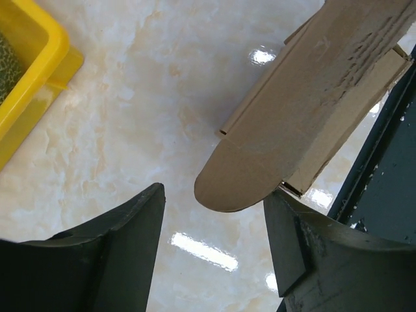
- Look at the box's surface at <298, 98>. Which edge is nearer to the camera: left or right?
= the right edge
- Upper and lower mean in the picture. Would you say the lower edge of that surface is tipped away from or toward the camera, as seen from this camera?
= toward the camera
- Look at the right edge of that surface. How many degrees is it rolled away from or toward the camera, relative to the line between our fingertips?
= 39° toward the camera
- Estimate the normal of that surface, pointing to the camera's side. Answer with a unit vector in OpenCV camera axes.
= x=-0.66, y=-0.37, z=-0.65
